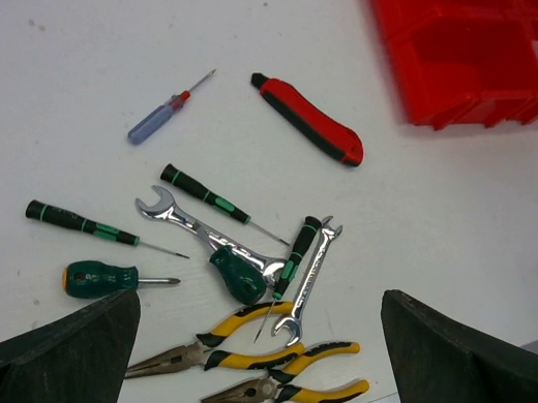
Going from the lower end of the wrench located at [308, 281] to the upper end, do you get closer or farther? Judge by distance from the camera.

farther

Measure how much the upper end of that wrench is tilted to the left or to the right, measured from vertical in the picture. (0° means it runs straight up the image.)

22° right

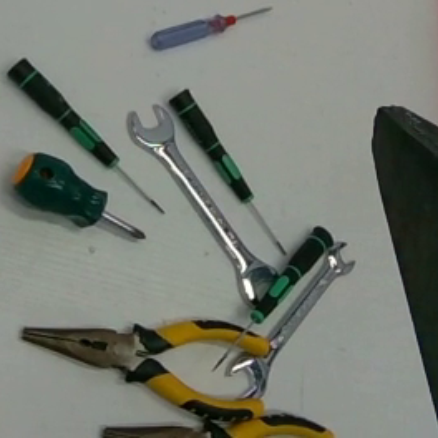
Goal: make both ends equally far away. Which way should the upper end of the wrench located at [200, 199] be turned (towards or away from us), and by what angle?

turn it 6° away from us

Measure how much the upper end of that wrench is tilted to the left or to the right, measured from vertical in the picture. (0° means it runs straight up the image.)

35° left

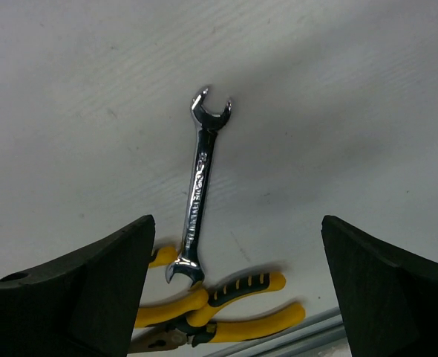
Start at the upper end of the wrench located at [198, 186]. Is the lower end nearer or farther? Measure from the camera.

farther

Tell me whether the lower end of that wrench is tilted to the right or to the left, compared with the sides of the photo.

left

